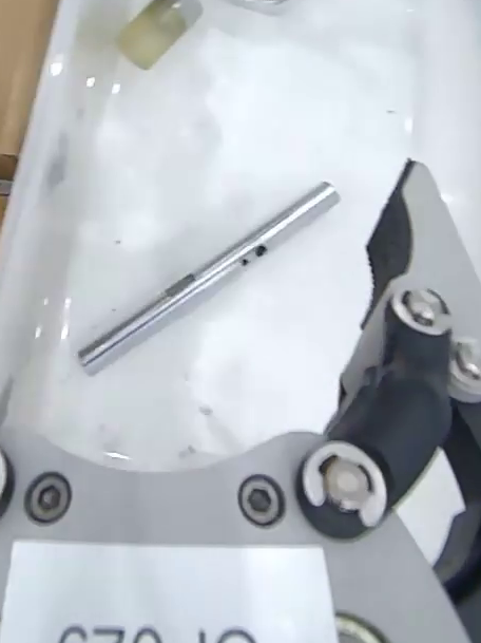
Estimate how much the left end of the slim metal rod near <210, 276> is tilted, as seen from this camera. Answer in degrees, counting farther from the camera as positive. -8
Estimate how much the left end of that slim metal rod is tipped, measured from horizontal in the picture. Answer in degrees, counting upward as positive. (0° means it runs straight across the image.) -35
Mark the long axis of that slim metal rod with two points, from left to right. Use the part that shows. <81, 365> and <335, 188>
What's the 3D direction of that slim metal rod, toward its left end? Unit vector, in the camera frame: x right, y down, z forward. x=-0.81, y=0.58, z=-0.12
